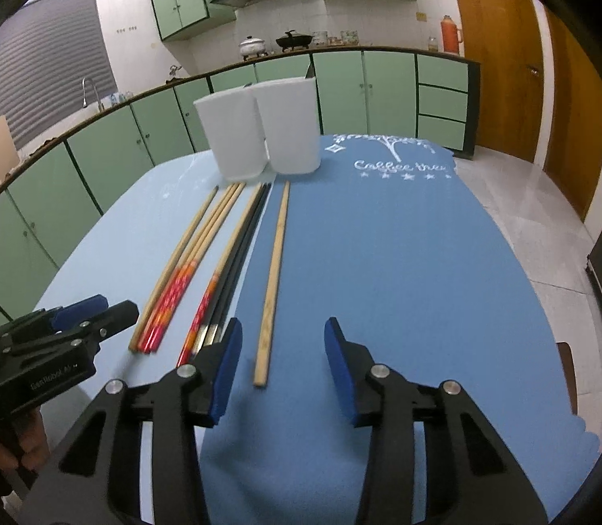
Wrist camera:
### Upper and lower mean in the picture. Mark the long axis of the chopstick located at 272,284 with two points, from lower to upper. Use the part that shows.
259,387 and 287,180

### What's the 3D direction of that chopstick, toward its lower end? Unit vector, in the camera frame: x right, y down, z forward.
[-0.03, 0.71, -0.71]

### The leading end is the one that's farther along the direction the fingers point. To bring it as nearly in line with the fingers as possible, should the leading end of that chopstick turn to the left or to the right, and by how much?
turn it left by 5°

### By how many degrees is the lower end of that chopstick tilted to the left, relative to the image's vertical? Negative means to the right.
8

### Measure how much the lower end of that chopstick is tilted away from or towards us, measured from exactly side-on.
towards by 49°

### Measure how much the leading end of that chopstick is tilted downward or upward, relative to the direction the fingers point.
up by 31°

